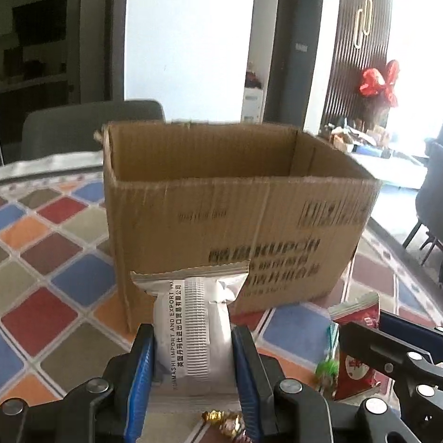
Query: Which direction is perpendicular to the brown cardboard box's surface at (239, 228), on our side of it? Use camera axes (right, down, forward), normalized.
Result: (0.33, 0.57, -0.76)
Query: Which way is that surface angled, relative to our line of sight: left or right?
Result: right
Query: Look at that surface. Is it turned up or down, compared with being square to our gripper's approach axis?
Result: down
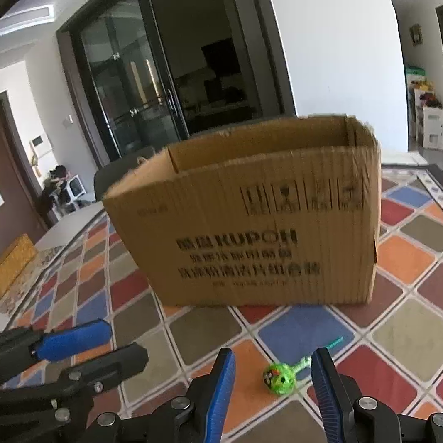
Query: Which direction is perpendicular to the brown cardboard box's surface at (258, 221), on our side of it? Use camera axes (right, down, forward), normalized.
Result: (-0.29, 0.56, -0.78)
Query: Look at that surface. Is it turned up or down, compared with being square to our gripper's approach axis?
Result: down
